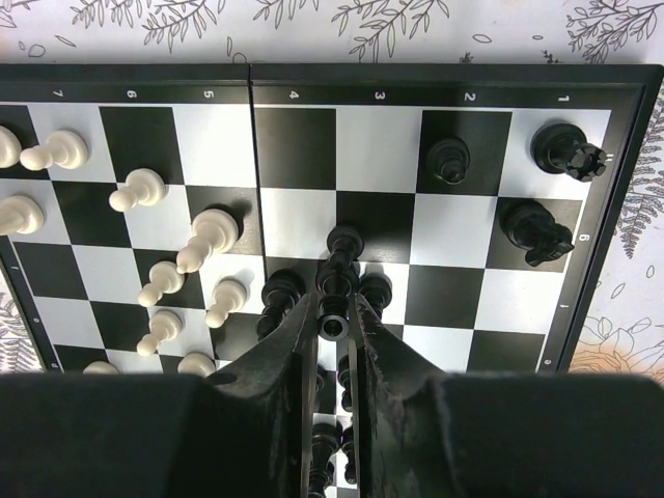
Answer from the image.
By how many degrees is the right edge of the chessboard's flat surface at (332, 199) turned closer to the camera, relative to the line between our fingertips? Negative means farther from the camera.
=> 7
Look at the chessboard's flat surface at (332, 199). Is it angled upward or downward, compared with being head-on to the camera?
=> down
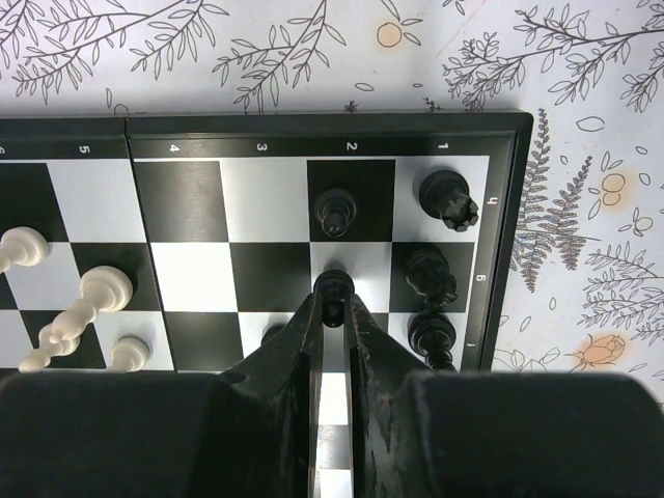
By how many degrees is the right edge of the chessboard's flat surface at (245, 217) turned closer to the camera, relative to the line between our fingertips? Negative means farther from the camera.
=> 2
